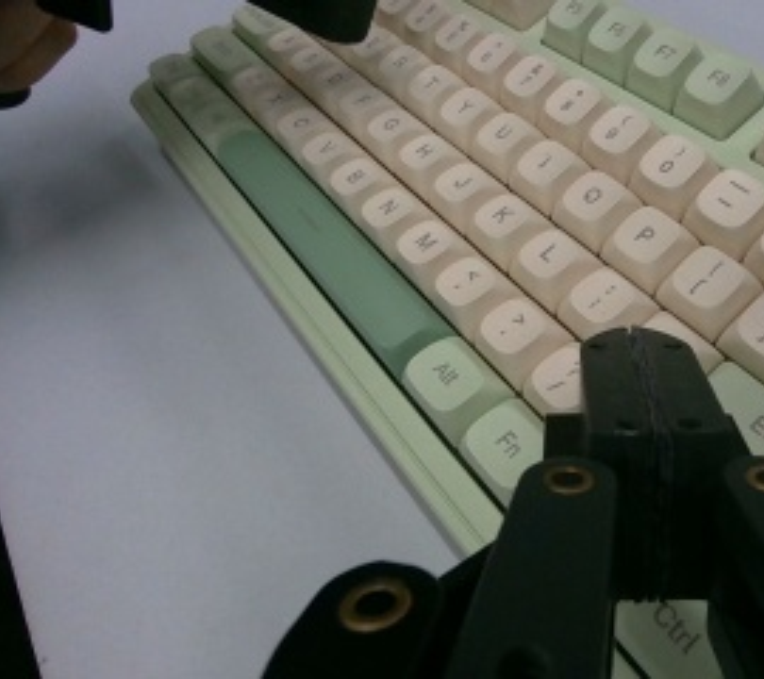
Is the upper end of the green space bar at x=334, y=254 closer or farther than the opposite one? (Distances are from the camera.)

farther

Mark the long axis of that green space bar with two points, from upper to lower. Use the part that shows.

x=227, y=137 and x=427, y=355

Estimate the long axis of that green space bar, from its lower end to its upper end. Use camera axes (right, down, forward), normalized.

x=-0.48, y=-0.57, z=0.66

